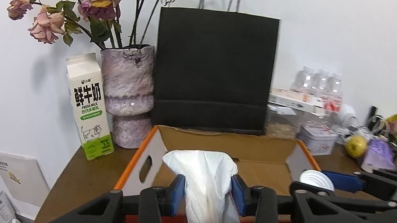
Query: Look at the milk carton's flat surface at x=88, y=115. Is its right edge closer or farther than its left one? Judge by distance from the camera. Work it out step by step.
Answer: Normal (right, down, forward): x=0.65, y=0.30, z=-0.70
Result: Farther
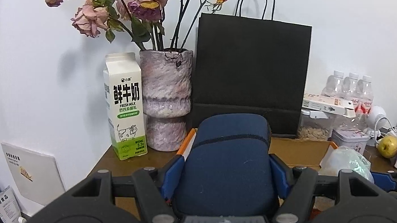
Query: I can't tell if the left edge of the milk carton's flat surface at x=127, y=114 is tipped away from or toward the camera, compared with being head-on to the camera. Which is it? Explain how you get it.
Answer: Normal (right, down, forward): x=0.57, y=0.27, z=-0.77
Result: Toward
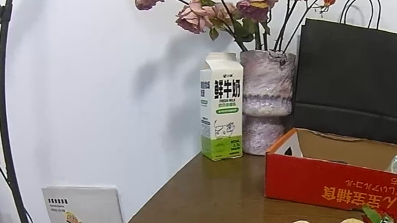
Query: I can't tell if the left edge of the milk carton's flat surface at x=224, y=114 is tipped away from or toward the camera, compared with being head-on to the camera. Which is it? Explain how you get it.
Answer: Normal (right, down, forward): x=0.31, y=0.09, z=-0.95
Result: Toward
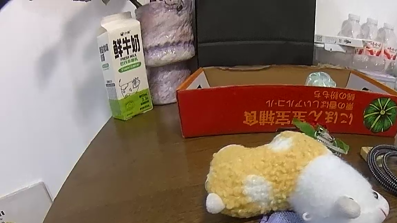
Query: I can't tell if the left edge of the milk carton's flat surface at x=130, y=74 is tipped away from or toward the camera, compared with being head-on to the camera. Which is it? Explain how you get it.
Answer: Normal (right, down, forward): x=0.63, y=0.13, z=-0.77
Result: Toward
